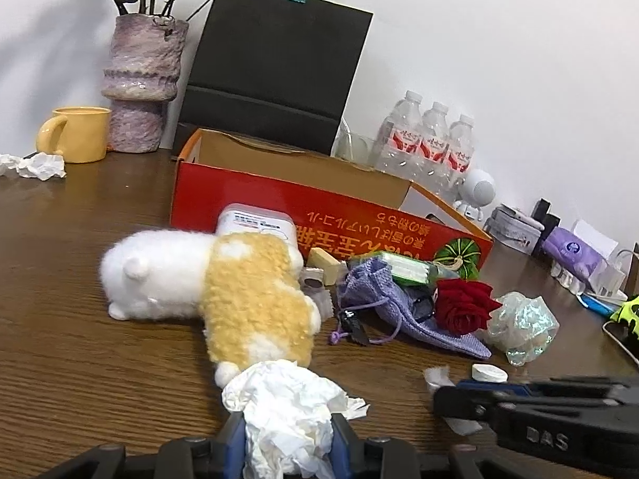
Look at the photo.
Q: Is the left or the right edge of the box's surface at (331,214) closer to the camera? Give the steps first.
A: Normal (right, down, forward): [0.18, 0.44, -0.88]
Result: The left edge.
